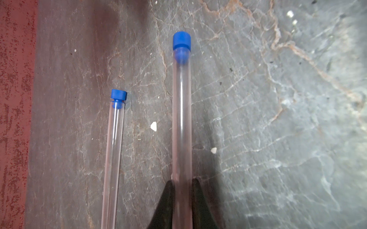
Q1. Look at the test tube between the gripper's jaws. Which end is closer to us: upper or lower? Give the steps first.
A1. Ends: upper column 183, row 31; lower column 181, row 228
Axis, lower to upper (right, down, forward): x=0.01, y=-0.98, z=0.19
Result: The lower end.

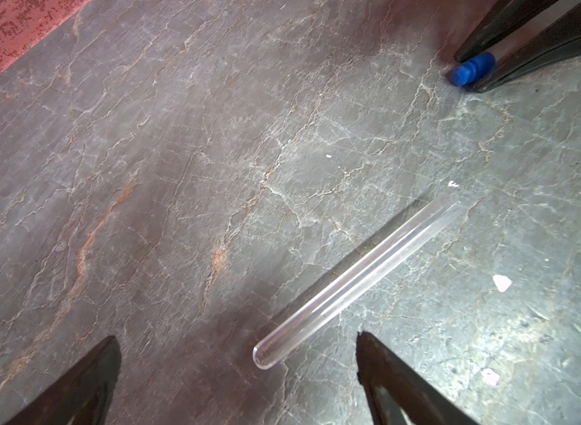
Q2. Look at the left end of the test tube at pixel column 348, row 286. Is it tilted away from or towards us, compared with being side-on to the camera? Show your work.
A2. Ends: left column 255, row 363; right column 455, row 198
Axis, right to left (right, down, forward): x=-0.78, y=0.60, z=-0.19
Result: Towards us.

